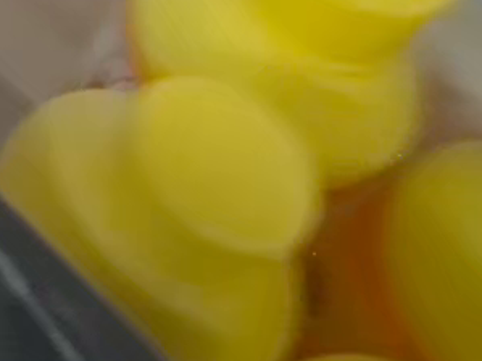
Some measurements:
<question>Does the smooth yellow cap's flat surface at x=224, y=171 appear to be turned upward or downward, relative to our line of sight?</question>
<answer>Upward</answer>
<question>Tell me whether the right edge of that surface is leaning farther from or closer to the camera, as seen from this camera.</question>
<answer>Farther from the camera</answer>
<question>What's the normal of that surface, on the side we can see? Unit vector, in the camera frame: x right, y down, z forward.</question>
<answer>x=0.25, y=-0.34, z=-0.91</answer>
